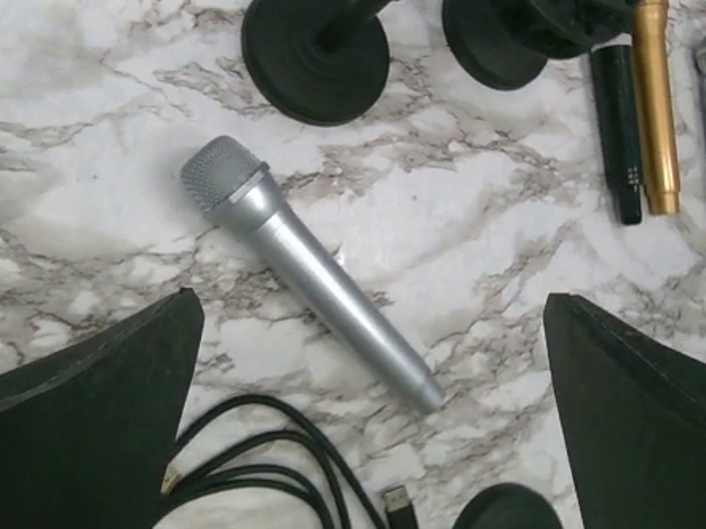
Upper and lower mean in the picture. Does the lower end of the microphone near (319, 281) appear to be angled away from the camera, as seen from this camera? Yep
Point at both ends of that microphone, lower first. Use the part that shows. (437, 408) and (199, 150)
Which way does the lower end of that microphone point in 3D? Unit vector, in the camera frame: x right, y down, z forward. x=0.63, y=0.71, z=0.33
